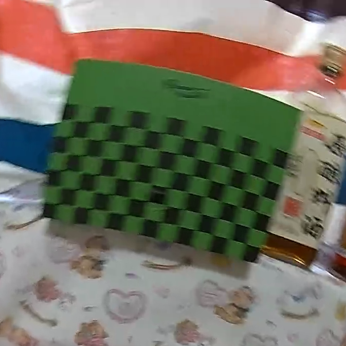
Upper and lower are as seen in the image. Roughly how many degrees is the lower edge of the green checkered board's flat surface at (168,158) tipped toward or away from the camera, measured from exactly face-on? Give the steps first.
Normal (right, down, forward): [0.02, -0.01, -1.00]
Result: 3 degrees toward
